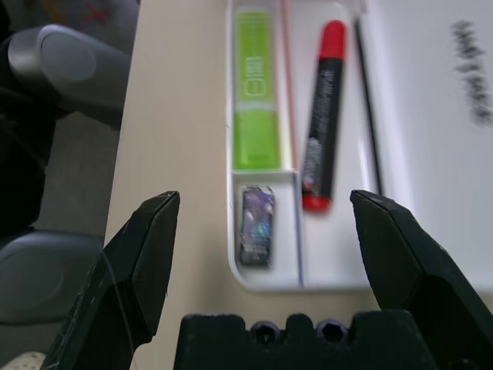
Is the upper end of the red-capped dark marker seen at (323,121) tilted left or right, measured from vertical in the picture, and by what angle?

6 degrees right

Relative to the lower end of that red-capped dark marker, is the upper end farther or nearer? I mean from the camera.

Farther

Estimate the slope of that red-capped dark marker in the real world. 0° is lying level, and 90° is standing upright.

1 degree

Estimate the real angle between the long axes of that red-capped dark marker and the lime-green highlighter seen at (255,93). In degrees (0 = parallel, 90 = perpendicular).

11 degrees

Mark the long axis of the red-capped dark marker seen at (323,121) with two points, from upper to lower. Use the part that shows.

(334,21) and (314,211)

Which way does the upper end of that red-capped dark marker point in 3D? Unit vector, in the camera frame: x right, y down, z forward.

x=0.16, y=-0.96, z=0.24

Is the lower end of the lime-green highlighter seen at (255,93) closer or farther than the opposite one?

Closer

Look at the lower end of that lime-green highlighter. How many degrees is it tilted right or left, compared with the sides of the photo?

2 degrees right

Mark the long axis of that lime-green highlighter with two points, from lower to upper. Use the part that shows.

(257,169) and (252,8)

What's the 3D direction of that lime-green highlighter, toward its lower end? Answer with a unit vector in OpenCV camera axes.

x=0.02, y=0.97, z=-0.24

